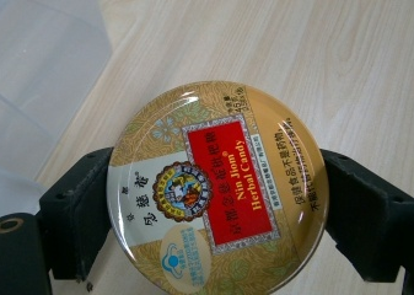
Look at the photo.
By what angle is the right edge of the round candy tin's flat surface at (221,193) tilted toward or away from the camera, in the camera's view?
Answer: away from the camera by 8°
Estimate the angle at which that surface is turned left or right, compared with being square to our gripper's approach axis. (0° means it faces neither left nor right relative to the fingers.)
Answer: right by 1°
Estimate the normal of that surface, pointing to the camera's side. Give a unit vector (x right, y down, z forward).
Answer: [0.08, -0.18, -0.98]
